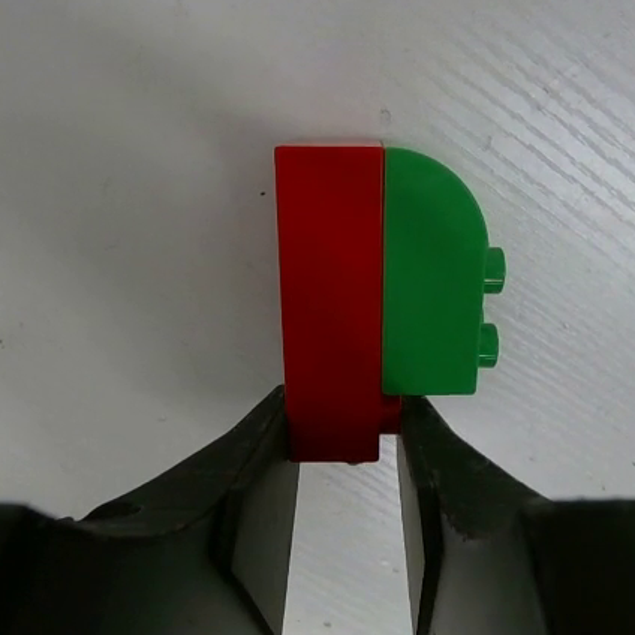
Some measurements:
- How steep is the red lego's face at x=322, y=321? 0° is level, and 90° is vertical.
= 3 deg
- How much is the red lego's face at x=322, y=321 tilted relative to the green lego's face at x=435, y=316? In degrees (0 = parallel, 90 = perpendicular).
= 3 deg
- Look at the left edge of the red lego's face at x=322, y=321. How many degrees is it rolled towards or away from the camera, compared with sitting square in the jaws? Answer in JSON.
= {"direction": "none", "degrees": 0}
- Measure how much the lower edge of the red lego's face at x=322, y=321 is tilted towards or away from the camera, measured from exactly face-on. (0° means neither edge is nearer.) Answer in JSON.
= {"direction": "away", "degrees": 18}
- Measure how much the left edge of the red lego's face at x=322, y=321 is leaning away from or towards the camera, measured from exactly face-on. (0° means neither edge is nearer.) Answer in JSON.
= {"direction": "away", "degrees": 4}
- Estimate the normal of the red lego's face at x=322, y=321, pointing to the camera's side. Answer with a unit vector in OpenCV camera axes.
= x=-0.08, y=0.31, z=-0.95
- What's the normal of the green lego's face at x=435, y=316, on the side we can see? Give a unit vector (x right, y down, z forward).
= x=-0.05, y=0.28, z=-0.96
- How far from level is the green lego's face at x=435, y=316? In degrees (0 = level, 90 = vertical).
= 1 deg
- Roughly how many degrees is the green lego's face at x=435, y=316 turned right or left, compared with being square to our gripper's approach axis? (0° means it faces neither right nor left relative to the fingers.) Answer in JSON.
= {"direction": "right", "degrees": 3}
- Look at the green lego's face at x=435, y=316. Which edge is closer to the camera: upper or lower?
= The upper edge
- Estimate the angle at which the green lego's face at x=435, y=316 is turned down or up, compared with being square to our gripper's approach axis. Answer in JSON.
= {"direction": "up", "degrees": 33}
